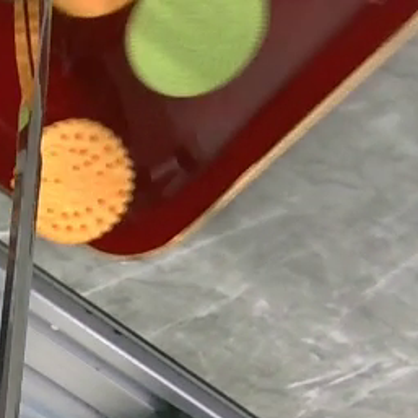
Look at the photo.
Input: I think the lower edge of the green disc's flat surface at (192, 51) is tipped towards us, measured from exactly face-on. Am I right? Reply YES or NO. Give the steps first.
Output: Normal (right, down, forward): x=0.15, y=0.42, z=-0.90
Result: NO
